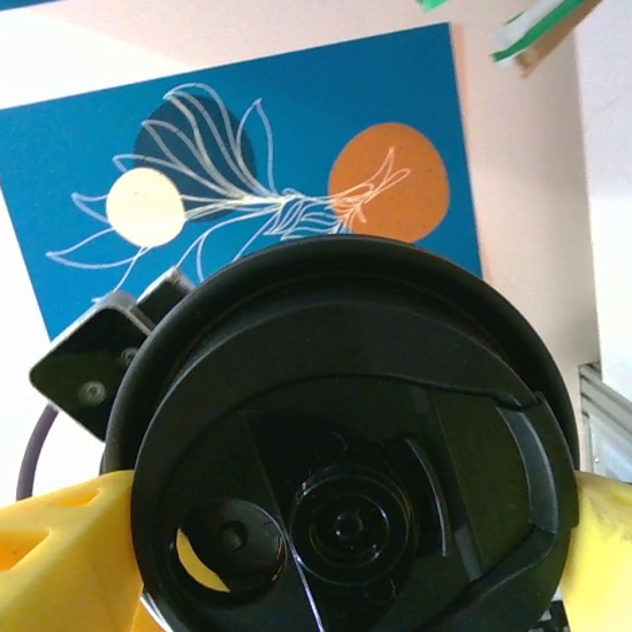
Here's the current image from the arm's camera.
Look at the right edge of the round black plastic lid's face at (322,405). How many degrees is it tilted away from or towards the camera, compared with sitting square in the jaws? 1° away
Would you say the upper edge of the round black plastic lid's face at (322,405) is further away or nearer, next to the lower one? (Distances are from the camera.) nearer
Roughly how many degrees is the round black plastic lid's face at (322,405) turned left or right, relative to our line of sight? 2° left
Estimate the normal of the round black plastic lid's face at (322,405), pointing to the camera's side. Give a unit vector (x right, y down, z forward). (-0.05, 0.14, -0.99)
